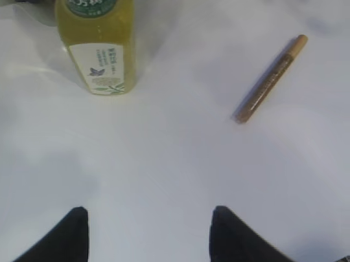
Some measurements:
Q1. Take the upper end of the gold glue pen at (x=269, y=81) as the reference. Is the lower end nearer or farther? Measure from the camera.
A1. Nearer

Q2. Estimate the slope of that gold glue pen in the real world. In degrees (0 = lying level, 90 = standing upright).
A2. 1°

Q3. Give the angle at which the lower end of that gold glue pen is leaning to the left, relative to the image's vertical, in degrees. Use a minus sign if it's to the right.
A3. 38

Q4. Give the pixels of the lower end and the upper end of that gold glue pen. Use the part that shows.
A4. (x=237, y=122) and (x=305, y=35)

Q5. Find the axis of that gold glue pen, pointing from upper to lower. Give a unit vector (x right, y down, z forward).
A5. x=-0.61, y=0.76, z=-0.23

